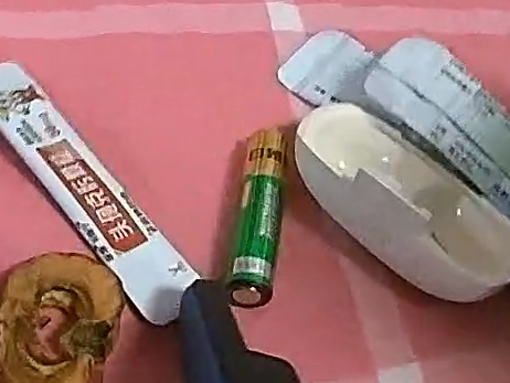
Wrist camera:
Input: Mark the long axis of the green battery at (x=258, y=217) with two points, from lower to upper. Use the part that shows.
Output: (x=247, y=307) and (x=267, y=127)
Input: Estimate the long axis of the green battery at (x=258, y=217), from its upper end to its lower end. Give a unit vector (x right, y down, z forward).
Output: x=-0.09, y=0.78, z=-0.62
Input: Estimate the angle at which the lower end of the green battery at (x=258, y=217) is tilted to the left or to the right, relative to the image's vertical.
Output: left by 7°
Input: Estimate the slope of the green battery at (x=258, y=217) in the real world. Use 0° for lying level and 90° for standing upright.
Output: 3°
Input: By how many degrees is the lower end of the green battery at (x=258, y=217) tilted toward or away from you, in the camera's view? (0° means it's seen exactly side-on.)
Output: toward by 37°
